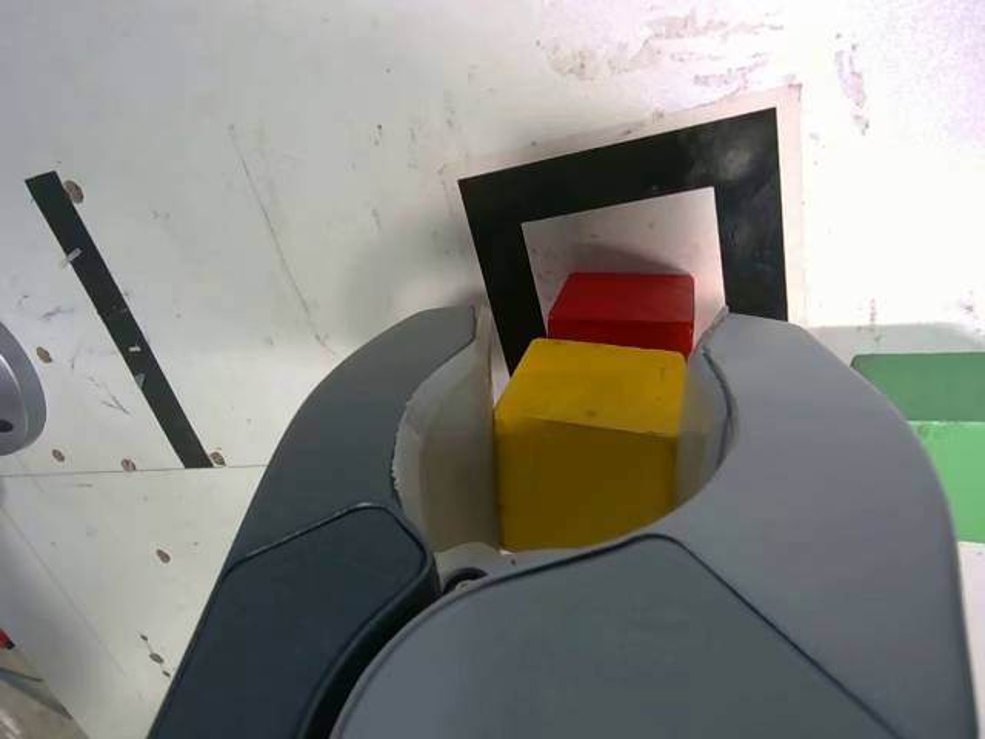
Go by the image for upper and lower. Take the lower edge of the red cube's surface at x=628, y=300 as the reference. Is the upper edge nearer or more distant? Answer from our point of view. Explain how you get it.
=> Normal (right, down, forward): [-0.06, -0.87, -0.48]
Result: More distant
